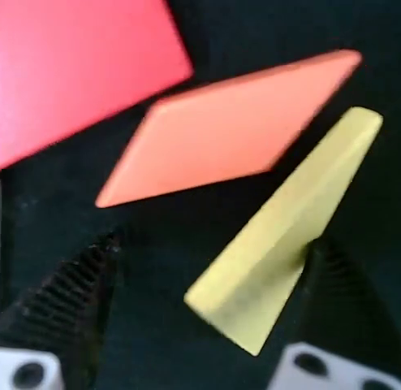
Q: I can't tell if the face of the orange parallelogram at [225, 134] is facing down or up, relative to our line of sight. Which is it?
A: down
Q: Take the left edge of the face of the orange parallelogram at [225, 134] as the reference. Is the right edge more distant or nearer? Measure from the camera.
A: more distant
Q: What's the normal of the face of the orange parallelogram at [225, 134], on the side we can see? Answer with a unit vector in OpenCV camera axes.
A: x=0.22, y=0.56, z=-0.80
